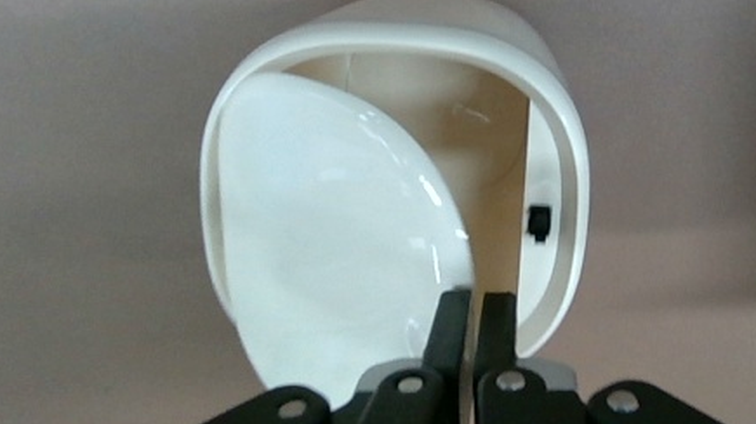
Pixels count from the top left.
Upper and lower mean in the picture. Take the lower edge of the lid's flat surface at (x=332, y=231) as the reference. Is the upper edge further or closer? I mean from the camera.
Closer
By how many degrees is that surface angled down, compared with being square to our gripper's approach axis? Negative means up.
2
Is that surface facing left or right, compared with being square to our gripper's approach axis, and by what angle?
23° left
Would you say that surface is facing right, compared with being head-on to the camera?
No
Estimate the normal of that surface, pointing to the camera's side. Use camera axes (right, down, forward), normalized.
[-0.58, 0.32, -0.75]
